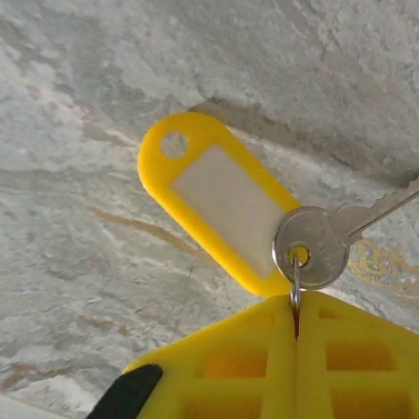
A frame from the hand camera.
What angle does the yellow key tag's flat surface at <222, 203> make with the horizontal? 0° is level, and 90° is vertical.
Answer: 11°
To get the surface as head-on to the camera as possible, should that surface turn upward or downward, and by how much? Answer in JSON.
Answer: {"turn": "up", "degrees": 14}
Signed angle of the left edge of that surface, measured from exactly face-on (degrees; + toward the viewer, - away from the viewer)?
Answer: 0
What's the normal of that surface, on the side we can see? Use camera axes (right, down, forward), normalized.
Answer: [-0.02, 0.26, -0.96]
